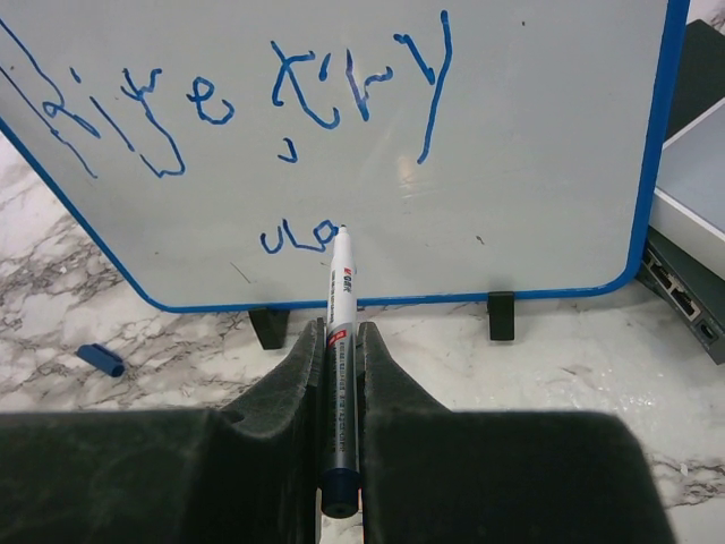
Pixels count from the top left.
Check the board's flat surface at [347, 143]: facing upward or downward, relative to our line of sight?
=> Downward.
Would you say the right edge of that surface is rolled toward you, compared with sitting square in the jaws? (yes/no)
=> Yes.
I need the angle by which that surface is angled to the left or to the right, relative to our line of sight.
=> To the left by 14°.
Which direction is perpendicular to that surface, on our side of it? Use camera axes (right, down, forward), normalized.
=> x=-0.18, y=0.68, z=-0.71
